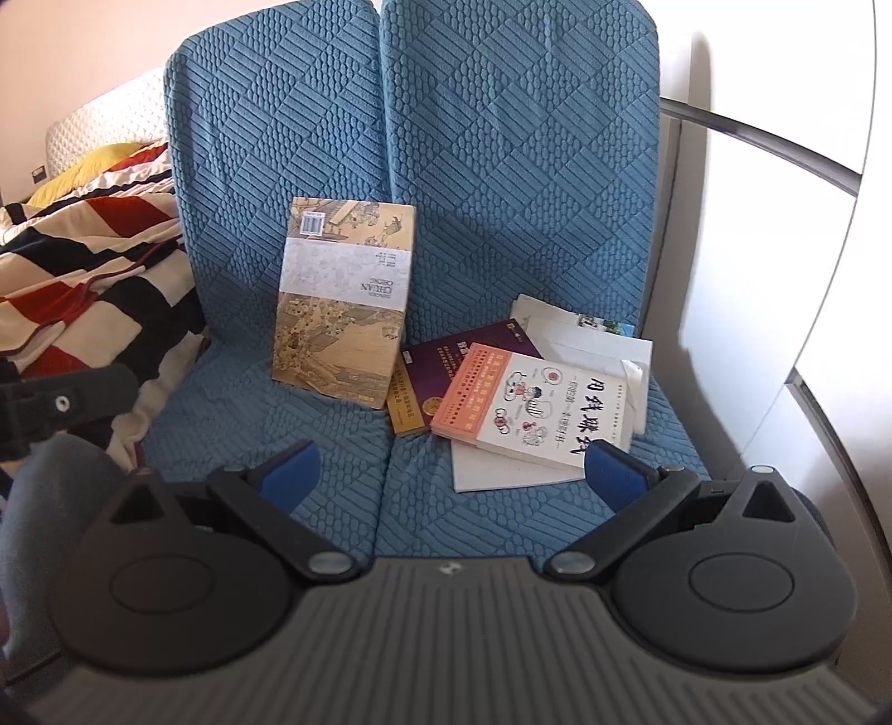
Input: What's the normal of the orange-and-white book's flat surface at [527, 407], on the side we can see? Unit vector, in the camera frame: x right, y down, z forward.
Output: [-0.04, -0.69, -0.73]
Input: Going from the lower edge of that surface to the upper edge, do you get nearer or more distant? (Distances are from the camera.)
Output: More distant
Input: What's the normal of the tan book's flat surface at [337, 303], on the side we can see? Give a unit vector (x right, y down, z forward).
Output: [-0.23, 0.13, -0.97]
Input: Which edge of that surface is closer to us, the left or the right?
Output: The right edge
